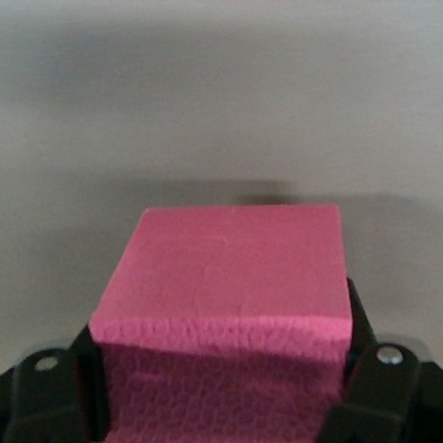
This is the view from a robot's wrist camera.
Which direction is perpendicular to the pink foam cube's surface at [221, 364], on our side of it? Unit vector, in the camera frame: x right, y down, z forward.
x=-0.13, y=0.40, z=-0.91
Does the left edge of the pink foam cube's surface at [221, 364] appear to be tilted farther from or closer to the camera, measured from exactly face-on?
Farther from the camera
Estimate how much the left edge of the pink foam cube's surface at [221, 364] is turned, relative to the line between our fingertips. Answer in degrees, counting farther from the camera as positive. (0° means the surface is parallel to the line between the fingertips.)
3
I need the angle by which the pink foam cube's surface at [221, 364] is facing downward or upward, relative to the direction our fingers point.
Downward by 5 deg
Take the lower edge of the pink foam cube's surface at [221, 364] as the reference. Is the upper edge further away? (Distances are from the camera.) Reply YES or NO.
NO
